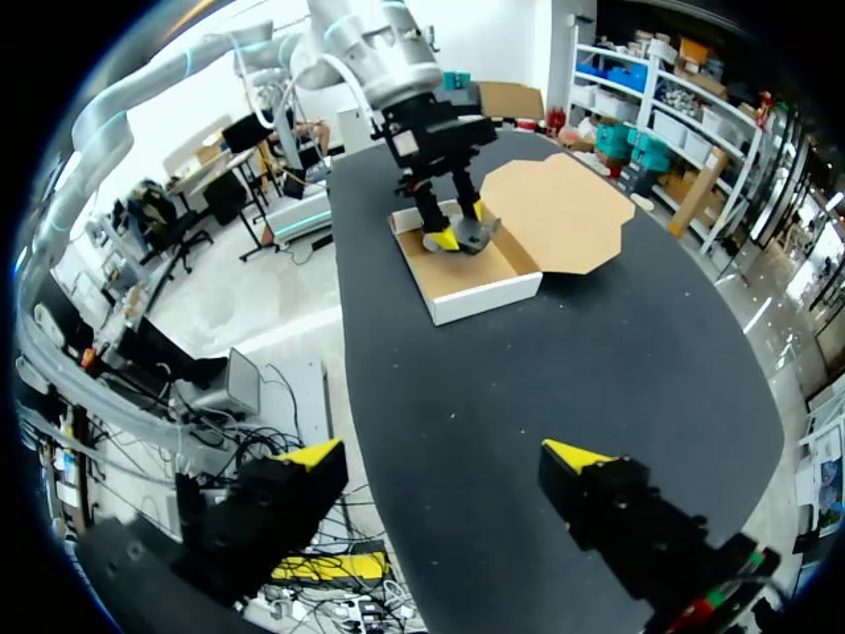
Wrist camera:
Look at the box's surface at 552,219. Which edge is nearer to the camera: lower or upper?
Lower.
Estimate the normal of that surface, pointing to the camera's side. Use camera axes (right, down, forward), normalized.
[-0.48, -0.39, -0.78]
